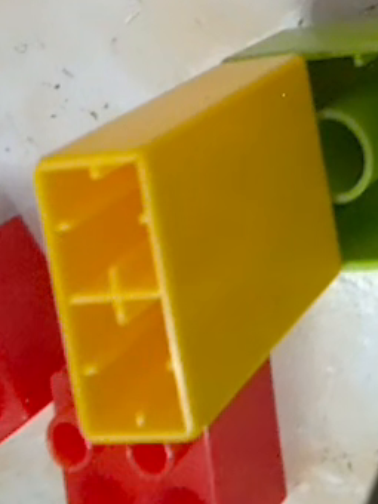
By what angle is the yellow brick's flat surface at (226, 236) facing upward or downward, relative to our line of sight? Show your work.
Normal (right, down, forward): x=0.81, y=-0.03, z=-0.59
Result: 4° up
